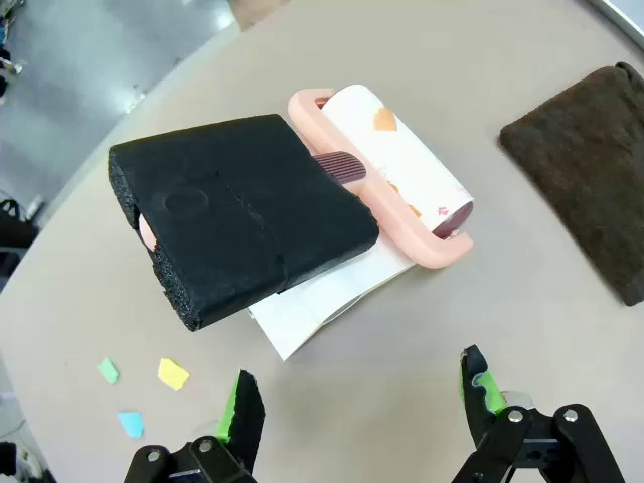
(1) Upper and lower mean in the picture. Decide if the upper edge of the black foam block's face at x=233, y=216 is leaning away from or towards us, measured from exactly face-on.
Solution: Away
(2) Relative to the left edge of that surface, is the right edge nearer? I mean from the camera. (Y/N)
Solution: N
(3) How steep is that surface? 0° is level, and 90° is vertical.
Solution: 40°
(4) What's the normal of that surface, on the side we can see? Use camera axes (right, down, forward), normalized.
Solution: (0.36, -0.54, -0.76)
